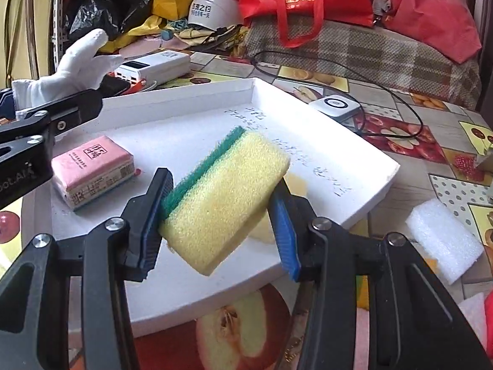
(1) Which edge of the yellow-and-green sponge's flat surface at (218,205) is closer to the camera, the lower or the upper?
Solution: the lower edge
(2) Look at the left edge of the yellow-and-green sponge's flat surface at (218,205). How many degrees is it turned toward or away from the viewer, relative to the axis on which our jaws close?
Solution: away from the viewer by 2°
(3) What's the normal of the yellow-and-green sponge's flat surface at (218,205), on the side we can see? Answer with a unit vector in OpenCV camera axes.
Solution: (0.07, -0.26, -0.96)
